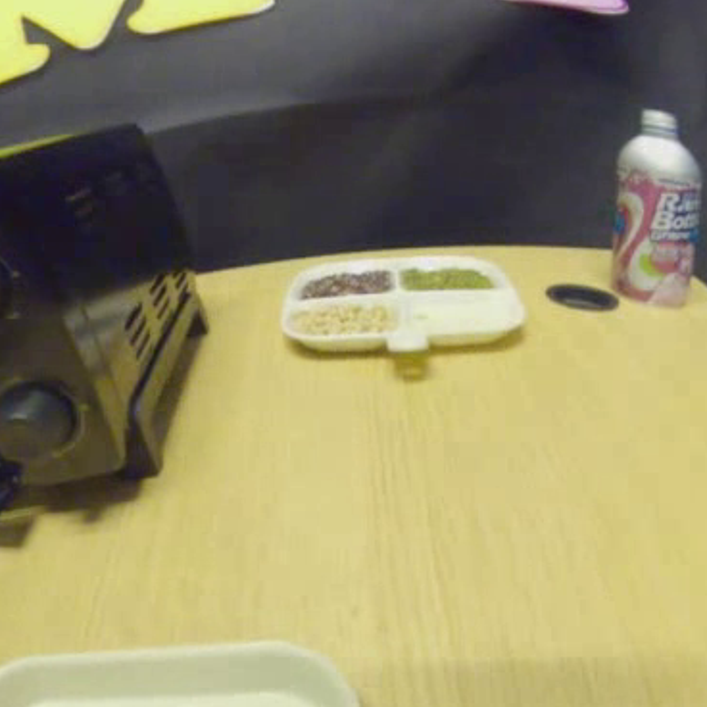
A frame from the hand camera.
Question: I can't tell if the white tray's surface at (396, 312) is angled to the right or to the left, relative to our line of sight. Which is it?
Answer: to the left

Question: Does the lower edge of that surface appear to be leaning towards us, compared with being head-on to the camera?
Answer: yes

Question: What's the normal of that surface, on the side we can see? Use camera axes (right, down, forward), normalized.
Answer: (-0.12, -0.88, -0.46)

